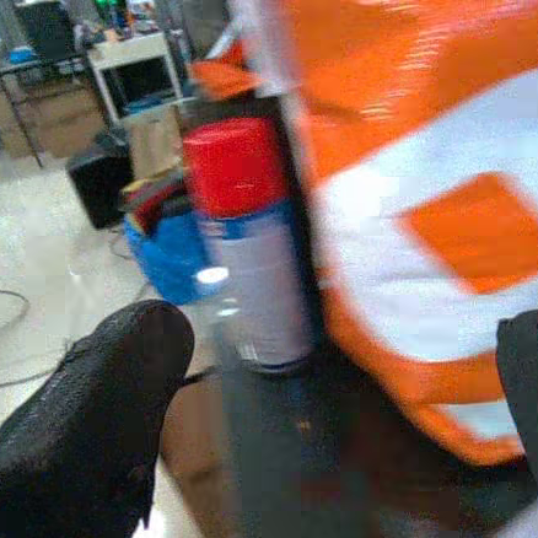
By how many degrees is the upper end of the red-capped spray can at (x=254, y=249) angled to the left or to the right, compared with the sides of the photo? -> 13° to the left
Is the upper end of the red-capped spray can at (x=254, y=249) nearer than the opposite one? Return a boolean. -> True
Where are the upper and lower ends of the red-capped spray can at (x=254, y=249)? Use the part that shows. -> (x=225, y=120) and (x=282, y=372)
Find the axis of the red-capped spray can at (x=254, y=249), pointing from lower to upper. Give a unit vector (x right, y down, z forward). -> (-0.17, -0.82, -0.55)
